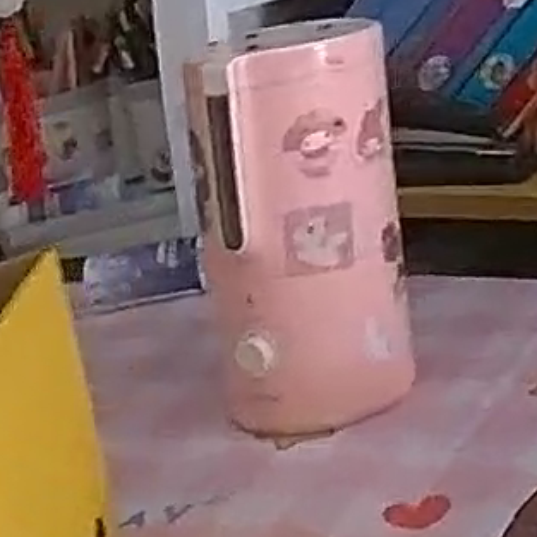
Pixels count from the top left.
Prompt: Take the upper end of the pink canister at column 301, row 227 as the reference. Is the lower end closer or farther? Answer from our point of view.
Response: Farther

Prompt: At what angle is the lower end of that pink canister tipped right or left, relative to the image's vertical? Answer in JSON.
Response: {"direction": "right", "degrees": 6}

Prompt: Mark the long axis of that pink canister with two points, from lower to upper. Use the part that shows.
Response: column 327, row 430 and column 283, row 25

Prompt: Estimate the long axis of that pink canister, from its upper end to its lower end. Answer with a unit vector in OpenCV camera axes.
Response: x=0.16, y=0.95, z=0.28

